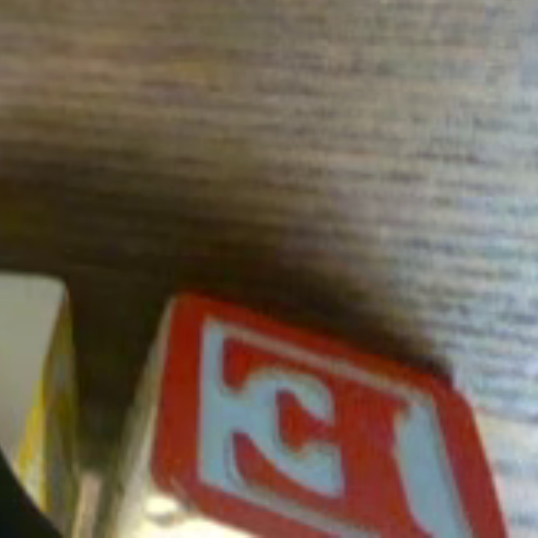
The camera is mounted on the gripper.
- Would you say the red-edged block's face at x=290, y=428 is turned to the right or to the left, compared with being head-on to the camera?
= to the right
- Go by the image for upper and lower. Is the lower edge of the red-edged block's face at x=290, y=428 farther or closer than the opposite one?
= closer
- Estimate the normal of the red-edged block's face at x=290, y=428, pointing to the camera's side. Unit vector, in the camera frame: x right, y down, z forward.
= x=0.33, y=-0.78, z=-0.53
